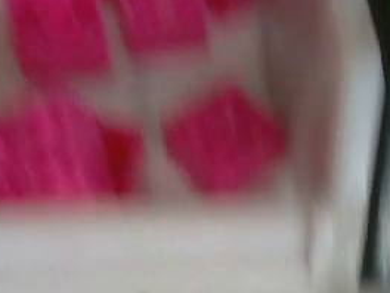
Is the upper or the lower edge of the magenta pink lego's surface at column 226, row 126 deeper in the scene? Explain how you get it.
Normal (right, down, forward): x=-0.06, y=-0.54, z=-0.84
Result: upper

